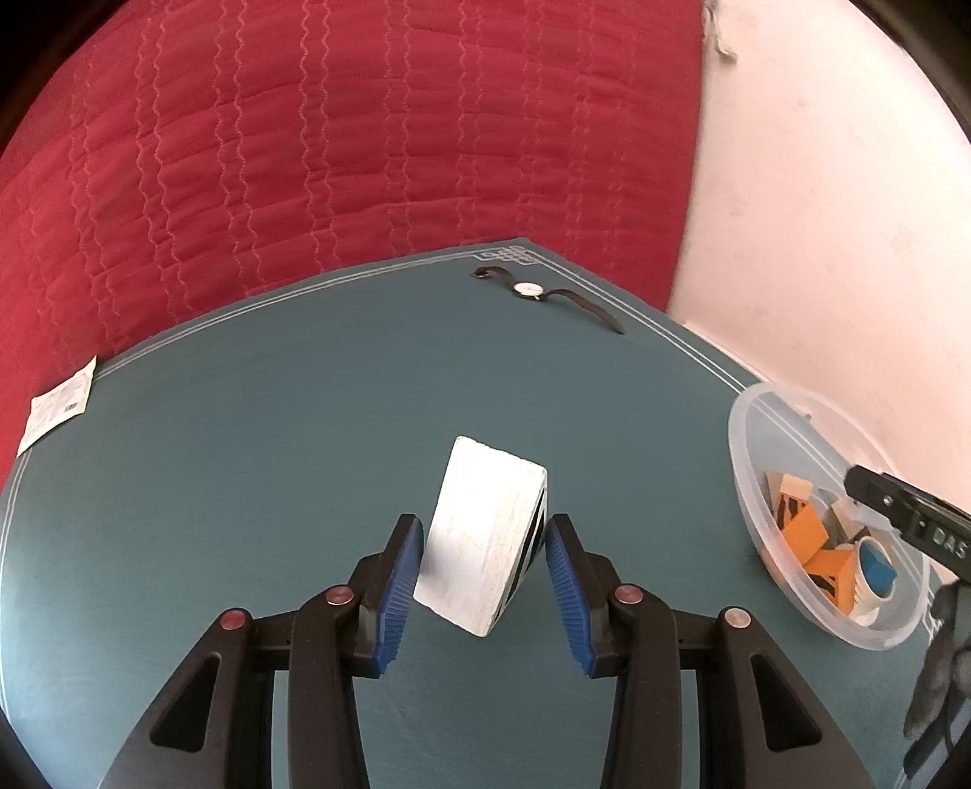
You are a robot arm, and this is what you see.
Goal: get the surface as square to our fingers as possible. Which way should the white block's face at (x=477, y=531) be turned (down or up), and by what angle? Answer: turn it 23° down
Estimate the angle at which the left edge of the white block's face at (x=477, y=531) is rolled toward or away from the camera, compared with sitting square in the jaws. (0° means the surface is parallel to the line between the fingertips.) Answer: 28° away
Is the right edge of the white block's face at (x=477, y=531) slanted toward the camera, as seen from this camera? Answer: yes
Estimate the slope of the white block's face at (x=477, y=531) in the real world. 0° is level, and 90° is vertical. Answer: 48°
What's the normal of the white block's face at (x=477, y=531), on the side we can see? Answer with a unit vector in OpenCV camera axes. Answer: x=-0.47, y=-0.19, z=-0.86
